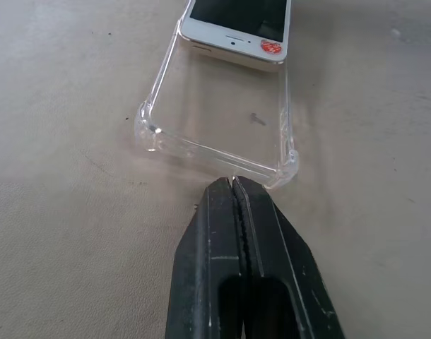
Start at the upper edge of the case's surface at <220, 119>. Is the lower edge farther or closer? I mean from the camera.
Closer.
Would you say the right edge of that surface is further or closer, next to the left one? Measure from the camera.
Further.
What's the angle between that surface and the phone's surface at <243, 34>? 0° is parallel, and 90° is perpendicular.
8°.
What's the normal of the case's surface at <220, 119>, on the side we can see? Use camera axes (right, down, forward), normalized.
(0.18, -0.53, -0.83)
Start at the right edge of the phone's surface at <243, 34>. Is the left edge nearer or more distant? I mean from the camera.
Nearer.
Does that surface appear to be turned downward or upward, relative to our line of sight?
Up.
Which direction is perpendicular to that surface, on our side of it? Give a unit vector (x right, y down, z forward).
(0.14, -0.41, -0.90)
